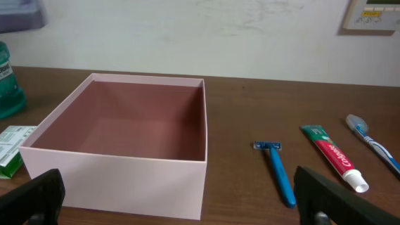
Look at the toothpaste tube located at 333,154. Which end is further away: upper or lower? Upper
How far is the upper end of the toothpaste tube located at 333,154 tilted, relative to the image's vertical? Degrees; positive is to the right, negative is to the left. -39
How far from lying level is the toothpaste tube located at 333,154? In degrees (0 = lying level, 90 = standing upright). 3 degrees
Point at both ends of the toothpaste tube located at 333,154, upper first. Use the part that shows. 307,122 and 364,191
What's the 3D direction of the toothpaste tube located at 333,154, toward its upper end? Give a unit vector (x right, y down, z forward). (-0.01, -0.49, 0.87)
